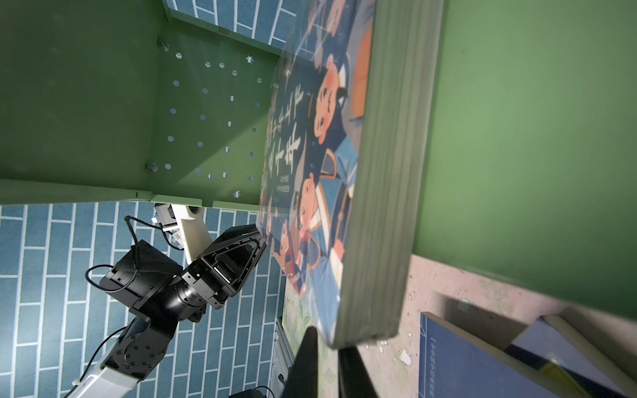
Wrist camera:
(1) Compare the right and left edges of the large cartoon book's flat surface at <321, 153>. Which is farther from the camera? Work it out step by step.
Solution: Normal (right, down, forward): (-0.93, -0.11, -0.36)
Result: the left edge
